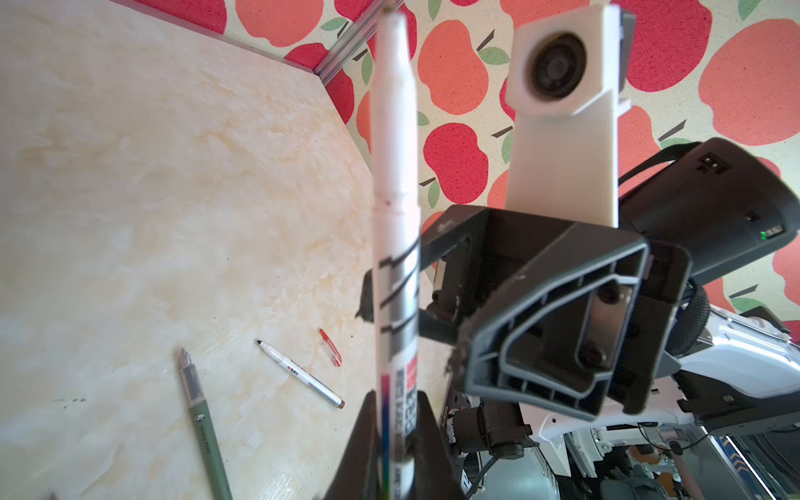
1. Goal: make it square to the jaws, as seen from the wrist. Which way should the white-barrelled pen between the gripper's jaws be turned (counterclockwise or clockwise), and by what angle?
Turn it 1° clockwise.
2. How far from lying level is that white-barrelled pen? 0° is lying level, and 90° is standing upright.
32°.
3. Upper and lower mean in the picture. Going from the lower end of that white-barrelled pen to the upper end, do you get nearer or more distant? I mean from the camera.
Nearer.
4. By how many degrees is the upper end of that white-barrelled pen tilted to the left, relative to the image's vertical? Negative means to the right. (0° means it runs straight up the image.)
1
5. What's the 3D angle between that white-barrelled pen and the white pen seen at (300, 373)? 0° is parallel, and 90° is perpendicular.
39°.
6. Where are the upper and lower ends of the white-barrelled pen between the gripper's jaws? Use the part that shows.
(392, 7) and (398, 499)
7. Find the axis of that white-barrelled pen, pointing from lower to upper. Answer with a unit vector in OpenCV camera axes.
x=-0.01, y=-0.95, z=-0.31
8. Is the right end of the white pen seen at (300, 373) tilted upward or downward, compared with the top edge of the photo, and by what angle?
37° downward.
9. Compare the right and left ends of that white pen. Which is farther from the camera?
The right end.
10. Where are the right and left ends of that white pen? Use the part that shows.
(343, 406) and (255, 340)
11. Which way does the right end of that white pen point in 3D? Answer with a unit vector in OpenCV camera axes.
x=0.62, y=0.68, z=0.40
